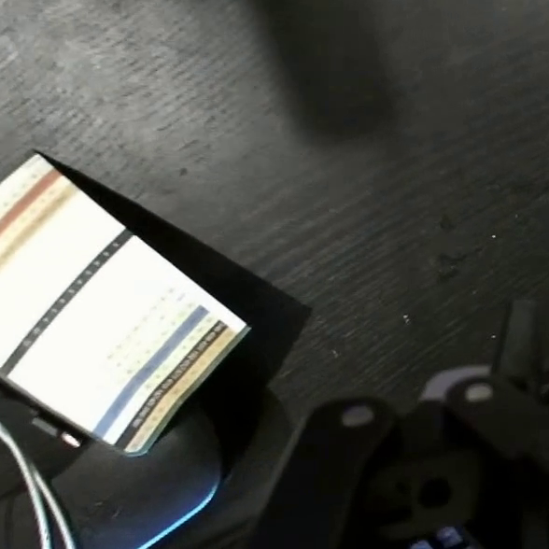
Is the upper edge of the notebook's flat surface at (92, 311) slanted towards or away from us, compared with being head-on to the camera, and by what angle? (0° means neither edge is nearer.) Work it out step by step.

Normal (right, down, forward): x=-0.39, y=0.02, z=-0.92
Result: towards us by 5 degrees

